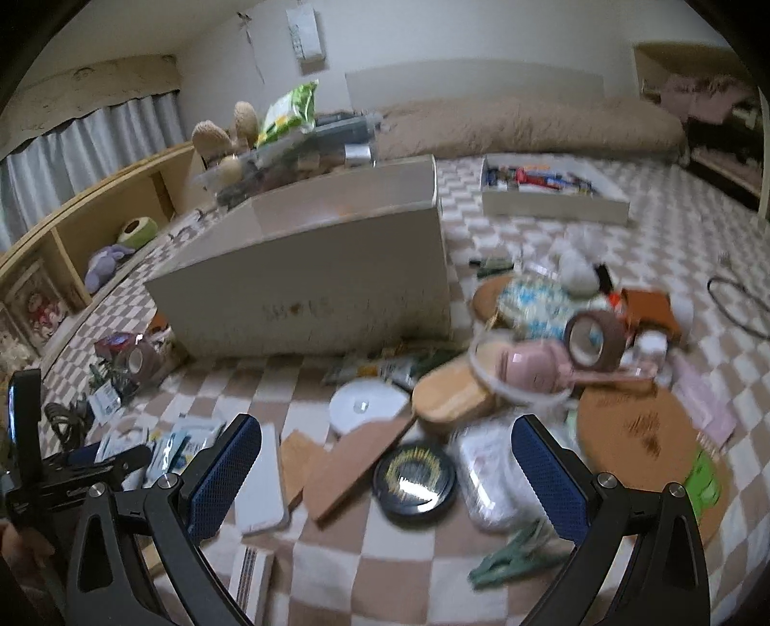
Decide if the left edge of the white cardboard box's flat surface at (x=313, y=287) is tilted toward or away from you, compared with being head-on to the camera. Away from me
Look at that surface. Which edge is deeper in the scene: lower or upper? The lower edge
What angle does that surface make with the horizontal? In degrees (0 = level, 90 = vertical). 90 deg
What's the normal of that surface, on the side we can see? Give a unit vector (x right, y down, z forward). x=-0.13, y=0.60, z=-0.79
